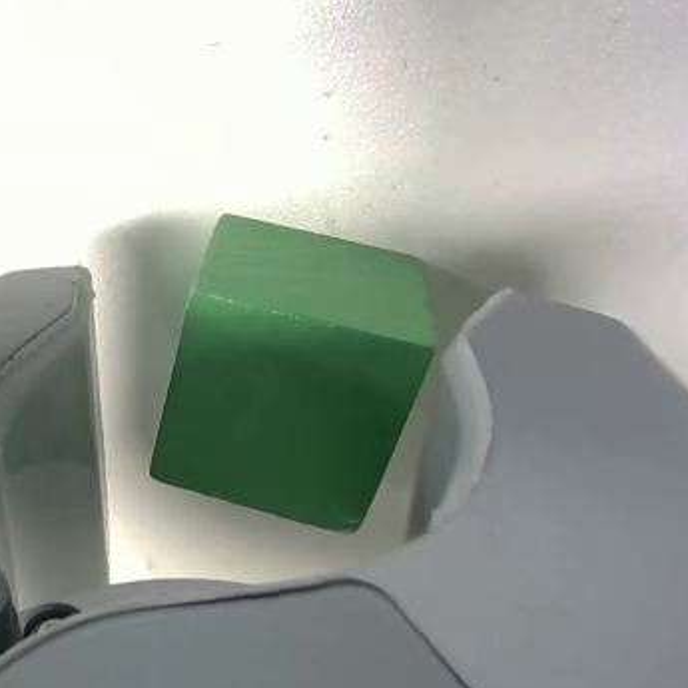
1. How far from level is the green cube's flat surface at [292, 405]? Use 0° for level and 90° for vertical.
2 deg.
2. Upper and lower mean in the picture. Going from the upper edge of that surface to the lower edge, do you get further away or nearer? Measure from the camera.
Further away.
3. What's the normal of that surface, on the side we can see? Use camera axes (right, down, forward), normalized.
x=0.02, y=0.43, z=-0.90
